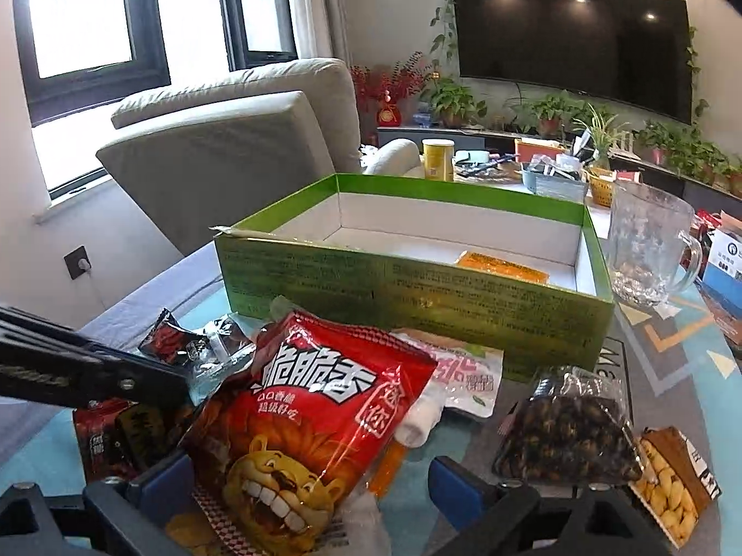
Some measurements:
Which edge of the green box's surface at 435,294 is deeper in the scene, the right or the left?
left
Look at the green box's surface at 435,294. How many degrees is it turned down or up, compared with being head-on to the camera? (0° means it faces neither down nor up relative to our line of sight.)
27° down
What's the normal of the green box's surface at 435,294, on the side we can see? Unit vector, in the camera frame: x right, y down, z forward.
[-0.39, 0.42, -0.82]
